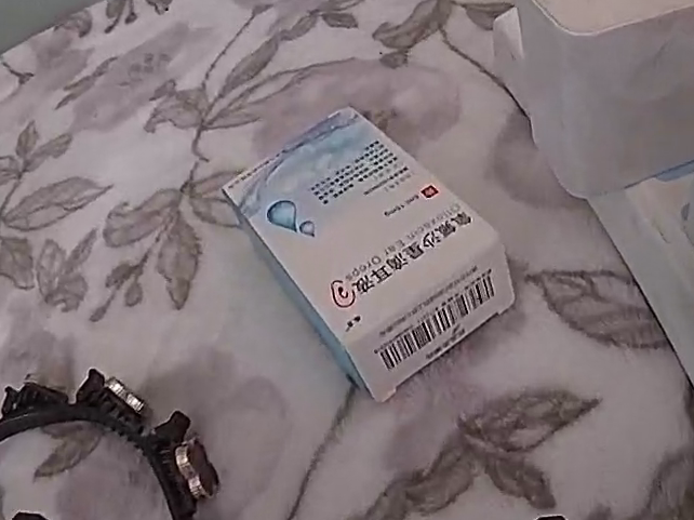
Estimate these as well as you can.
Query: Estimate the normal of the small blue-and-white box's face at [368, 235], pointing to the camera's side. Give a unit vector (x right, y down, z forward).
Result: (-0.25, -0.59, -0.77)
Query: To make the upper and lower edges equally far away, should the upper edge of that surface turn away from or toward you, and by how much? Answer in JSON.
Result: {"turn": "toward", "degrees": 40}
